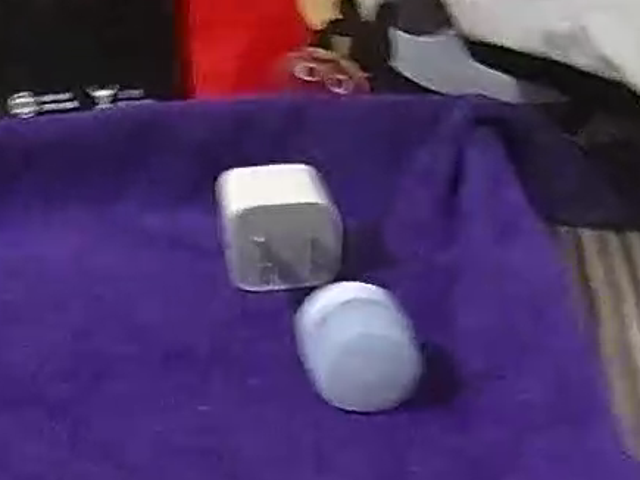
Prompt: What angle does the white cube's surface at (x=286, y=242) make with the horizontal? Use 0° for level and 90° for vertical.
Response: 85 degrees

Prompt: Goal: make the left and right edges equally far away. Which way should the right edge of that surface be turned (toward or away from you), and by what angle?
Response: turn it toward me by 5 degrees

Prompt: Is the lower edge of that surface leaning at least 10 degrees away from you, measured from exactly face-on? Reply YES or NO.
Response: YES

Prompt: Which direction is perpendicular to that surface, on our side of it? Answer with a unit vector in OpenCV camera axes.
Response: (0.11, 0.37, -0.92)

